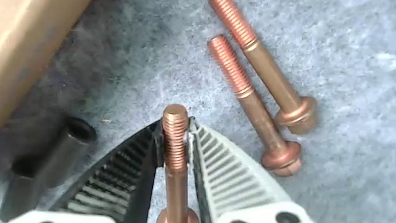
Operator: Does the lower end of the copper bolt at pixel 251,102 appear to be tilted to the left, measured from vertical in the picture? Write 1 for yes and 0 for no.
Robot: 0
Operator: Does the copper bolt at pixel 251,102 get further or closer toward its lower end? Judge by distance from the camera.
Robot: further
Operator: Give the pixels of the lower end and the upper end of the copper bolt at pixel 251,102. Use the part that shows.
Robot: 291,174 and 214,37
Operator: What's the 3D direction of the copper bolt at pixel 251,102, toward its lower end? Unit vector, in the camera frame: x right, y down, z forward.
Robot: (0.50, 0.80, 0.33)
